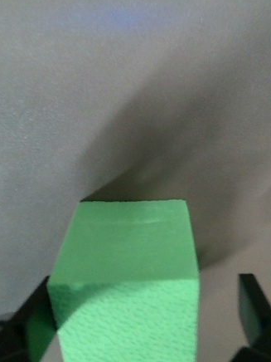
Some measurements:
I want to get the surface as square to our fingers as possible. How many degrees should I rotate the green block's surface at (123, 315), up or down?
turn it up by 16°
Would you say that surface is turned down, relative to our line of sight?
yes
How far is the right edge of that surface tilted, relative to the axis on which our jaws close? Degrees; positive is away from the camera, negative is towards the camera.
1
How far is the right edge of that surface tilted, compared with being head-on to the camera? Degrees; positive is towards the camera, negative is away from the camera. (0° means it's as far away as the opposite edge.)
7
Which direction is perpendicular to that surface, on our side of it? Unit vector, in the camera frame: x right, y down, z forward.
(-0.07, 0.43, -0.90)
